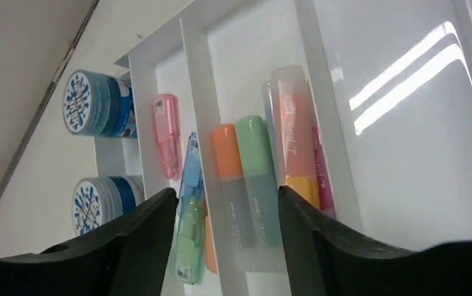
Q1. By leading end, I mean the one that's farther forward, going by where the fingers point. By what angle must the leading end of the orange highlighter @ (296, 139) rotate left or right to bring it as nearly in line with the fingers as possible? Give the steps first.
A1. Ends: upper (287, 67); lower (304, 210)
Axis, lower to upper (right, down, forward): x=-0.07, y=-0.97, z=0.23
Fingers: x=0.00, y=-0.75, z=0.66
Result: turn it 4° right

